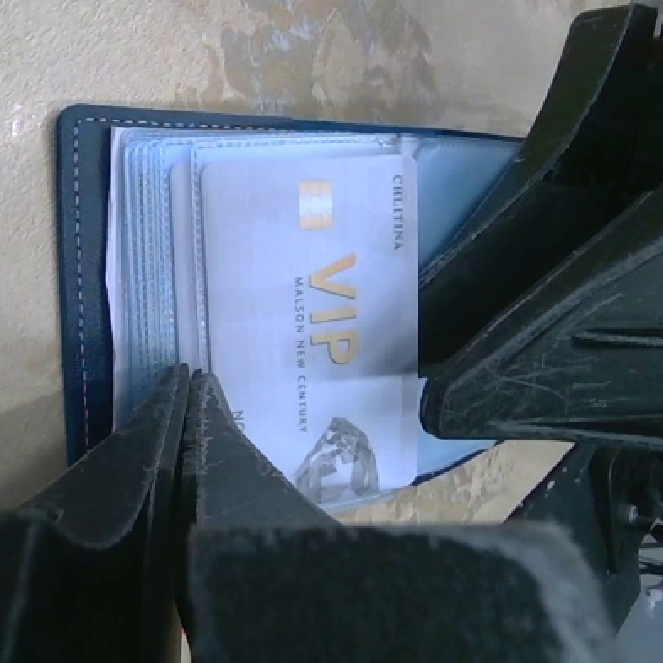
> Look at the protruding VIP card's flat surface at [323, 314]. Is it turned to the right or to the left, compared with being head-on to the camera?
Right.
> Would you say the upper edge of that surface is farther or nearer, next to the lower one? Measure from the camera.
Nearer.
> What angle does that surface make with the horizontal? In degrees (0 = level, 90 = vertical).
25 degrees.
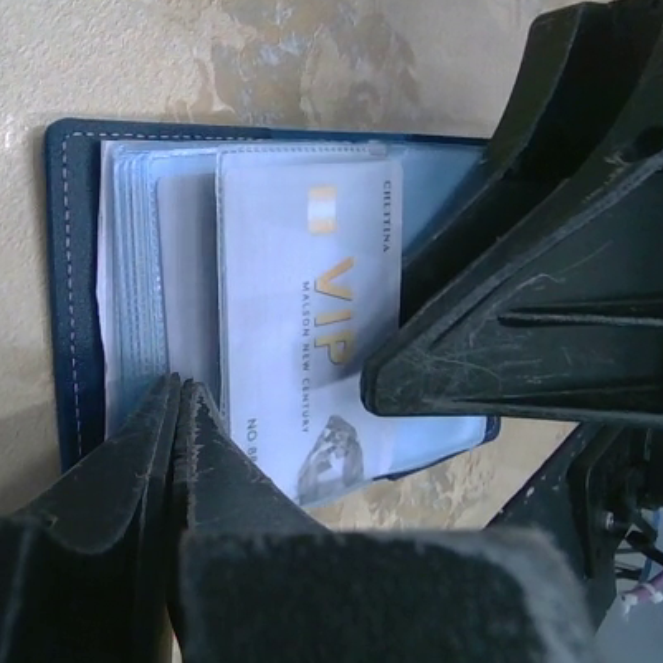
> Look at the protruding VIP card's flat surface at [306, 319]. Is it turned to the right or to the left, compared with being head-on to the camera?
Right.
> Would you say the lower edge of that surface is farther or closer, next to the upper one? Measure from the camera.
Farther.
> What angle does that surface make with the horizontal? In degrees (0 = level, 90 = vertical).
17 degrees.
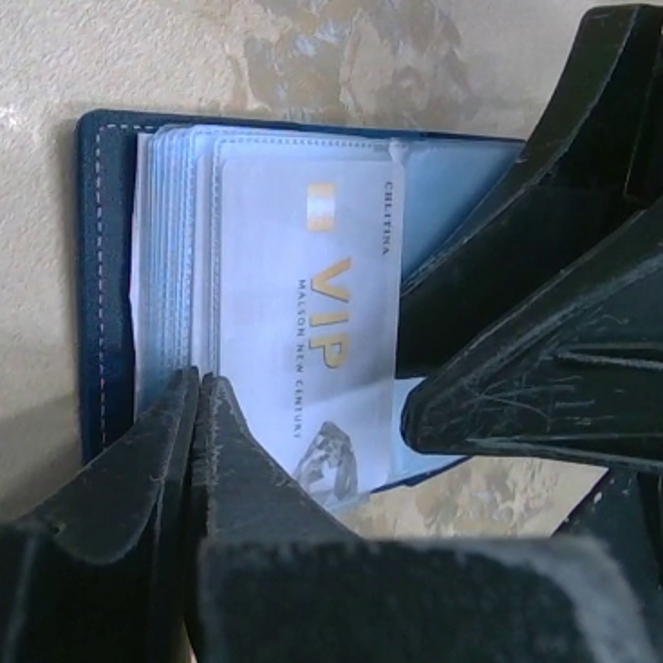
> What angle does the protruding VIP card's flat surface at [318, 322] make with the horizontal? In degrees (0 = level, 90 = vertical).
9 degrees.
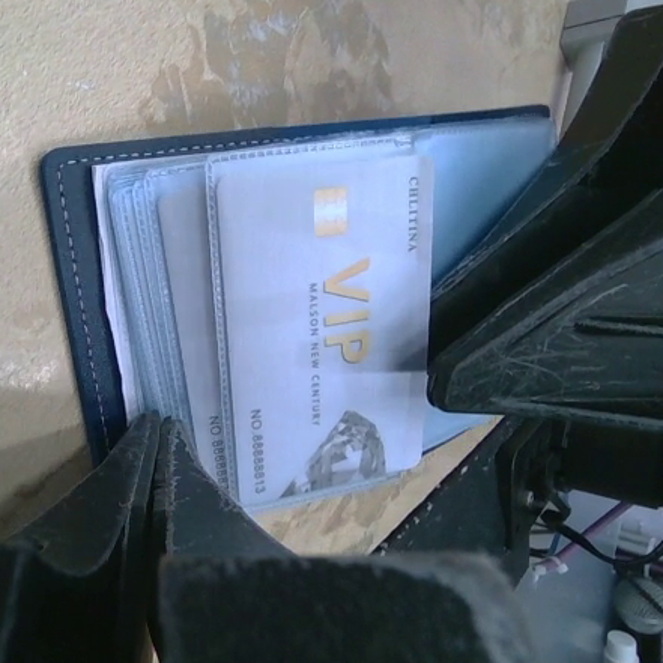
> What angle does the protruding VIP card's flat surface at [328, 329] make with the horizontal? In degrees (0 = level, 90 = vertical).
35 degrees.
